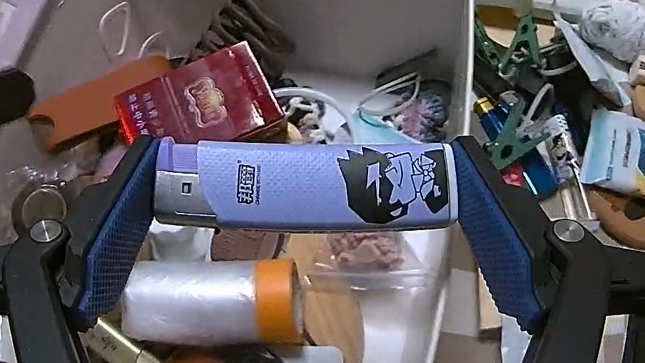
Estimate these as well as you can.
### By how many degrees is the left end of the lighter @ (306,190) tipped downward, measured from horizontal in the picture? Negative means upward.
-1

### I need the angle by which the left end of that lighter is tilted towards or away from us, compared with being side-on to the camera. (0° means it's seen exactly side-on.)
Away by 2 degrees.

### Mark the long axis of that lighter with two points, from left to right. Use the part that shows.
(154,181) and (459,185)

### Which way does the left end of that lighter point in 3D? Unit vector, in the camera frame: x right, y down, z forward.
x=-1.00, y=0.00, z=-0.01

